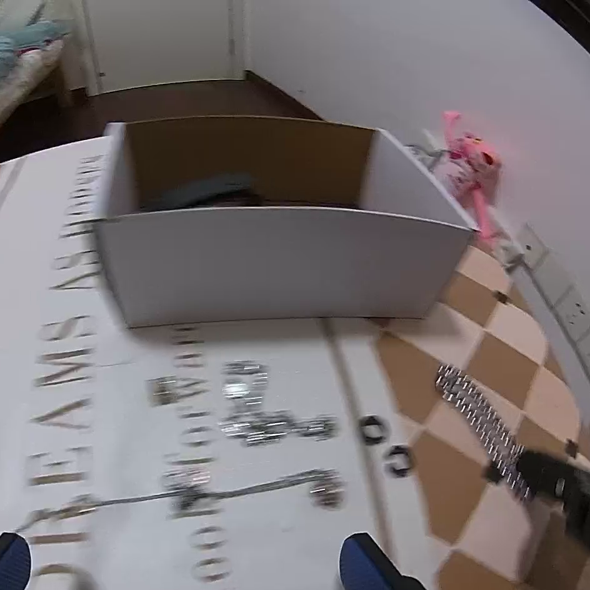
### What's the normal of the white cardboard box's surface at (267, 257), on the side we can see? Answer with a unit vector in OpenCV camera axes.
x=0.22, y=0.73, z=-0.64

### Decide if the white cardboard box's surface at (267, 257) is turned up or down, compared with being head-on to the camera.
down

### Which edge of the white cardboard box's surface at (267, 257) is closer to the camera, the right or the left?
left

